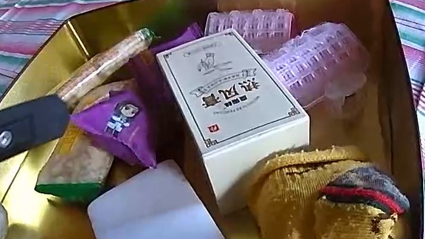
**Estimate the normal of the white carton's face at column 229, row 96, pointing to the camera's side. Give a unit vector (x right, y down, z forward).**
[-0.21, -0.71, -0.67]

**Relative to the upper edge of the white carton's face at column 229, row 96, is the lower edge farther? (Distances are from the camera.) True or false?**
false

